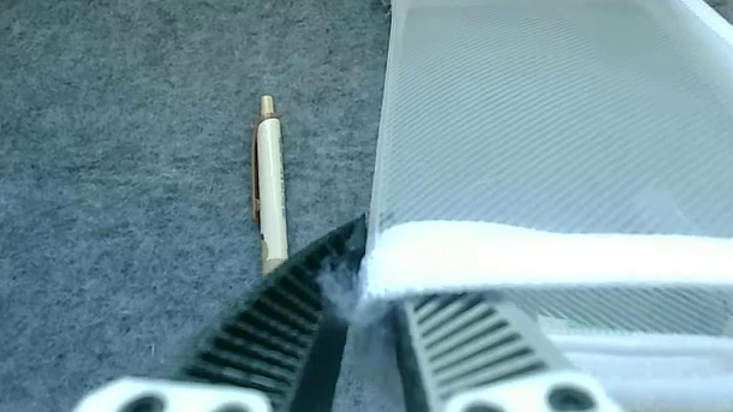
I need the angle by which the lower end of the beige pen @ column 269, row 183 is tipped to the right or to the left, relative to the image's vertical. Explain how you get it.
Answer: Ends: lower column 273, row 273; upper column 264, row 95
Result: 3 degrees right
